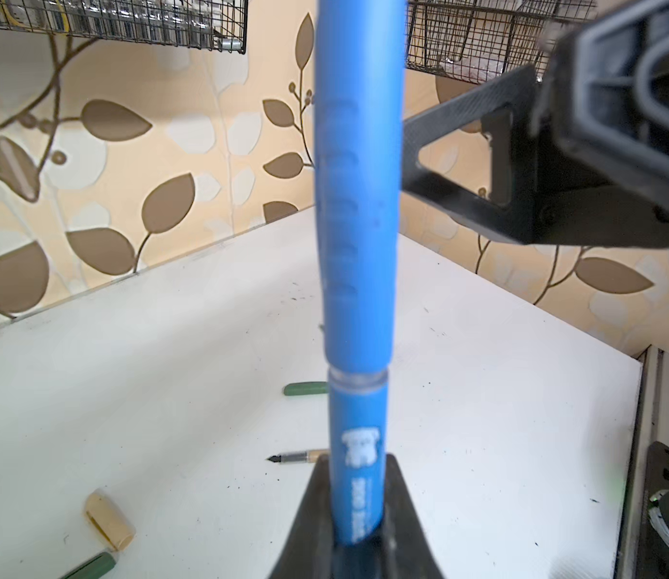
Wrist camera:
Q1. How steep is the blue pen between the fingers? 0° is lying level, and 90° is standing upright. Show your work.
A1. Ends: lower (357, 544); upper (361, 0)
Axis, upper to lower (right, down, forward): (0.02, 0.94, 0.33)
Up: (0.07, -0.77, -0.63)
Result: 69°

